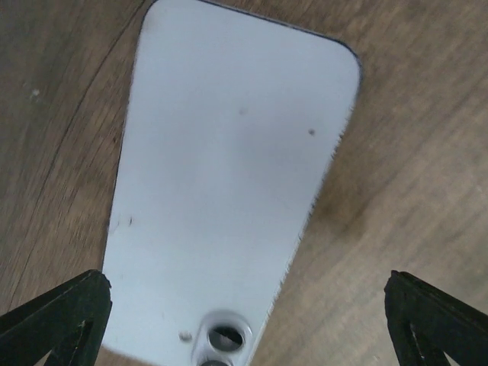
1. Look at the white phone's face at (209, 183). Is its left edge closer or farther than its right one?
Farther
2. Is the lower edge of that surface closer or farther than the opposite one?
Farther
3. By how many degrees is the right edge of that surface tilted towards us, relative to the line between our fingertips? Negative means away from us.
7
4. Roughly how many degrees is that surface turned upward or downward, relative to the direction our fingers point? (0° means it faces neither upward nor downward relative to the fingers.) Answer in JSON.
{"direction": "up", "degrees": 8}
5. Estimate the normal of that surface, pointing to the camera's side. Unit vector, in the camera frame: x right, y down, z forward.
(-0.13, 0.29, -0.95)
